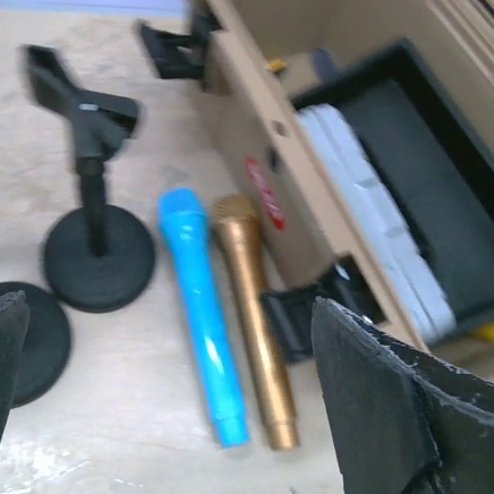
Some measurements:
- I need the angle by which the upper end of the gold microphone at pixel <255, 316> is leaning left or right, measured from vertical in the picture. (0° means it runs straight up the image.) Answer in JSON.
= {"direction": "left", "degrees": 12}
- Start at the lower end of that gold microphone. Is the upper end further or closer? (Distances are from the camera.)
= Further
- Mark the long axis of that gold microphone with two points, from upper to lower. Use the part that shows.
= <229, 195> and <284, 450>
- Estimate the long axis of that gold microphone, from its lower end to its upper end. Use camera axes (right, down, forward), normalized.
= x=-0.20, y=-0.92, z=0.33
